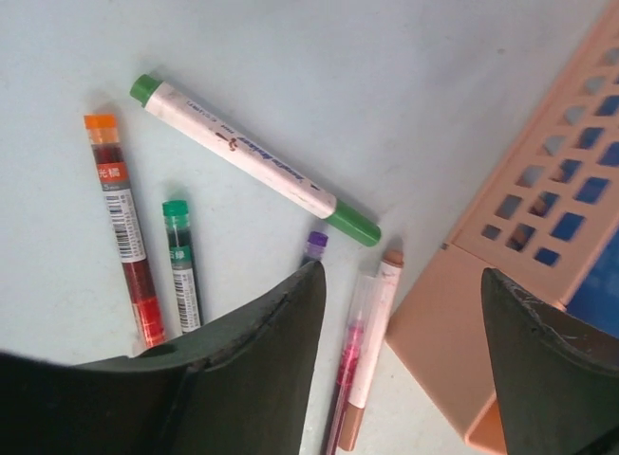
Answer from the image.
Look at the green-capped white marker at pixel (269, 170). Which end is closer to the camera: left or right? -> left
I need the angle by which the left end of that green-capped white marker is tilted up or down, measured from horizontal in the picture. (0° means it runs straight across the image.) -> up by 33 deg
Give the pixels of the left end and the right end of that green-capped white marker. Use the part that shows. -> (135, 82) and (378, 241)
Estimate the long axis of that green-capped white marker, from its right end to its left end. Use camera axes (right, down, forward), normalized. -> [-0.80, -0.49, -0.34]
